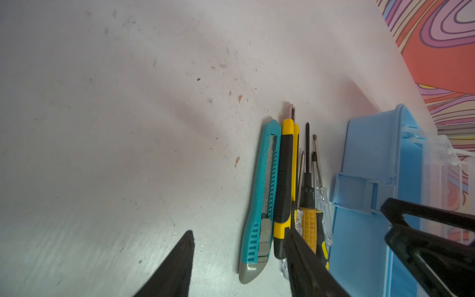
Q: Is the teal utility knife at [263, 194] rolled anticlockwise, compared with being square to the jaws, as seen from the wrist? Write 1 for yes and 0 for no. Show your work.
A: Ends: upper [273, 119]; lower [251, 286]
Axis, lower to upper (right, down, forward): [0.17, -0.97, 0.17]
Fingers: [0.00, -0.46, 0.89]
Result: 0
